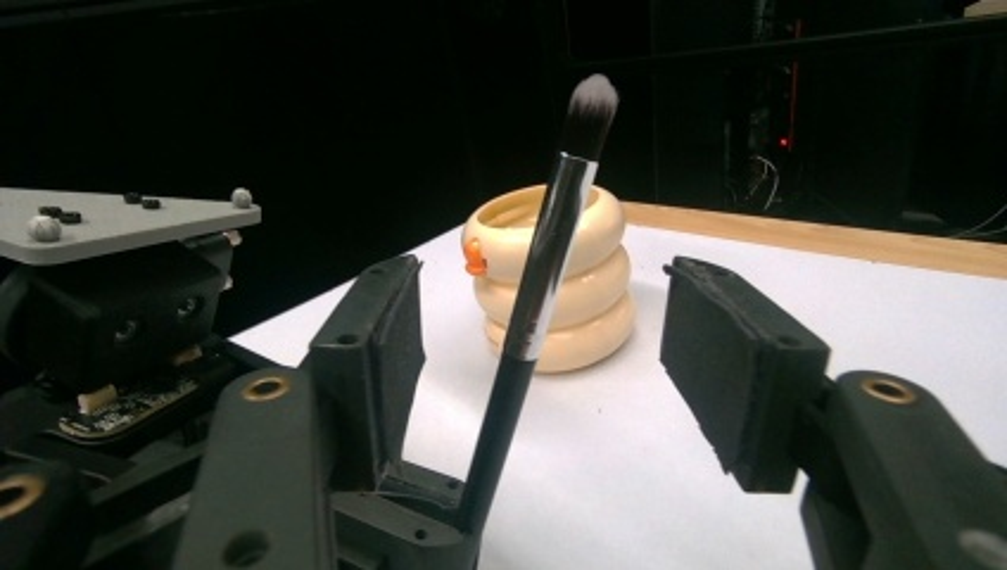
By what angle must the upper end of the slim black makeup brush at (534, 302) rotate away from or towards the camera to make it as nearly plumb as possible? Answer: Turn it towards the camera by 6 degrees.
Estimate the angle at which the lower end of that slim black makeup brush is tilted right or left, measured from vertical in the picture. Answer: Left by 17 degrees.
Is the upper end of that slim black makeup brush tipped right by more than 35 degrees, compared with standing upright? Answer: No.
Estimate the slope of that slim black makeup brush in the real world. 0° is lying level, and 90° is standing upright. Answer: 63 degrees.
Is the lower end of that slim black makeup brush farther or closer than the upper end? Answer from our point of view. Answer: Farther.
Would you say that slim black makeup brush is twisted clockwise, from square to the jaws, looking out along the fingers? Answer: Yes.
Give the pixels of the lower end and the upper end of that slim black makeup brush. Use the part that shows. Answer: (465, 531) and (603, 75)
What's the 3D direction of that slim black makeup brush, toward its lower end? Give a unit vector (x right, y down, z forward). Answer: [-0.25, 0.91, 0.32]
